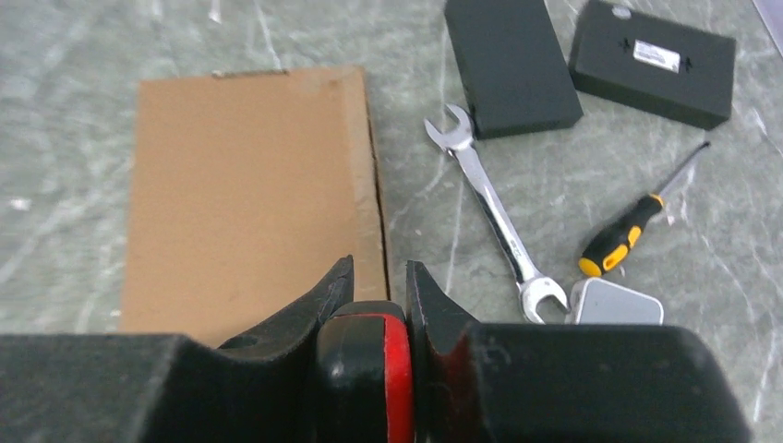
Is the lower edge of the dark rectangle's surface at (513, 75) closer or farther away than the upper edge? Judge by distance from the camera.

closer

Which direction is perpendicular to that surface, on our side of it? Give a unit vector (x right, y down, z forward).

x=0.03, y=-0.27, z=-0.96

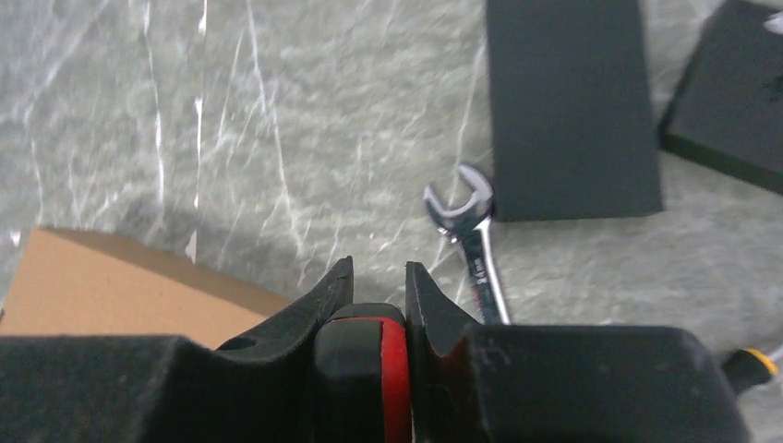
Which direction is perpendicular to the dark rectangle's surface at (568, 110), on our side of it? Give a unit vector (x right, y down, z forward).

x=-0.20, y=-0.13, z=-0.97

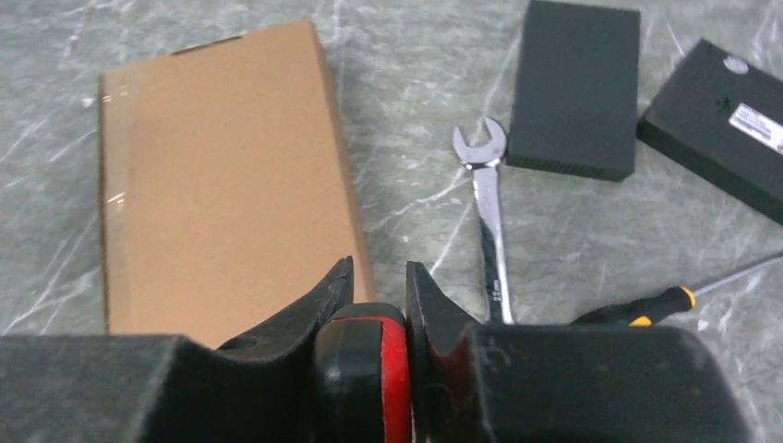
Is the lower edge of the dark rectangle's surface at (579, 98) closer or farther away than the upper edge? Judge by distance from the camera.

closer

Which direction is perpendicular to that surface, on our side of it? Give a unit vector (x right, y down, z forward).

x=-0.09, y=-0.26, z=-0.96

